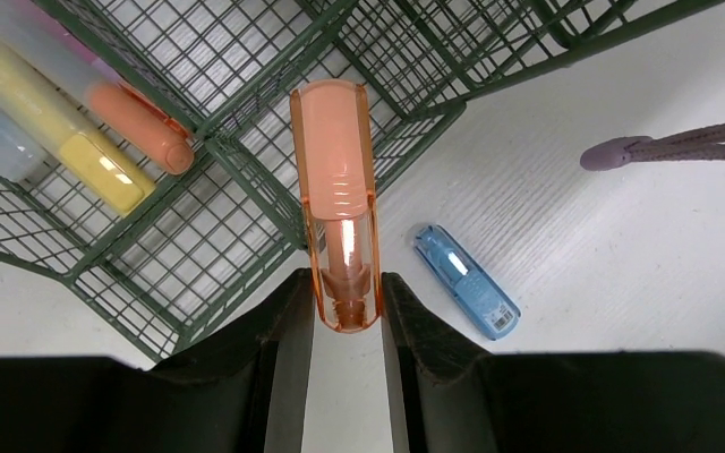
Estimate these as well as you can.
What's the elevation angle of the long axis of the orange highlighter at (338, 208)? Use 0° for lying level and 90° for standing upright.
10°

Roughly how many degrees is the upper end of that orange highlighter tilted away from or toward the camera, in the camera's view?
Away by 5°

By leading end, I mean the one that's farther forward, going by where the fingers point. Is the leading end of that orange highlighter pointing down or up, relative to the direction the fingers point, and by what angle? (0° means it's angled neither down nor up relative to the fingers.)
Up by 38°

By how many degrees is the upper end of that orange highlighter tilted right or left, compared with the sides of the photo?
Left by 6°

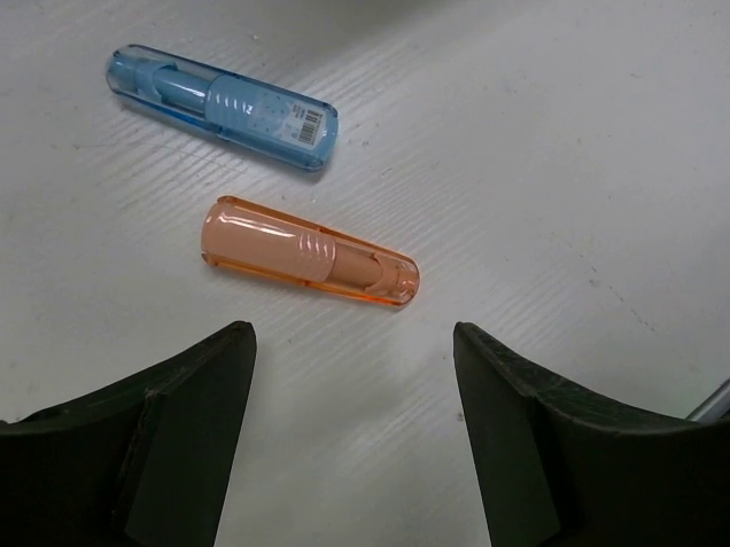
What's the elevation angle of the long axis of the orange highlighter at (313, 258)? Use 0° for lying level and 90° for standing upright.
2°

